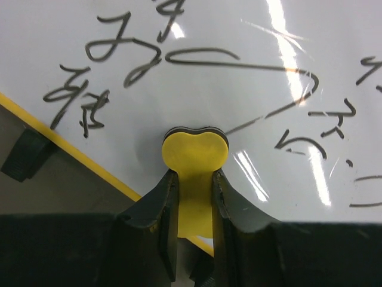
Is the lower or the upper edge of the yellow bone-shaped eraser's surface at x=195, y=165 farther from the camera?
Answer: the lower edge
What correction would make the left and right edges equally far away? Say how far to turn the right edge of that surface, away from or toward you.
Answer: turn it 1° away from me
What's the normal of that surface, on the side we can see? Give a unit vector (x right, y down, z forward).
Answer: (-0.04, 0.17, -0.98)
